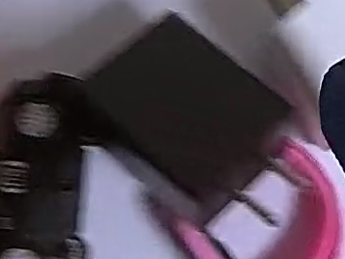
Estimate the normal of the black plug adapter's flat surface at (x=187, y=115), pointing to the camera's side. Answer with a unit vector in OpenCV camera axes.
x=-0.09, y=-0.42, z=-0.90
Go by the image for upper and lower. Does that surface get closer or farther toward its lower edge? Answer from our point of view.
closer
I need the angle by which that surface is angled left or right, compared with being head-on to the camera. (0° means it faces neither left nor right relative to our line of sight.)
left by 4°
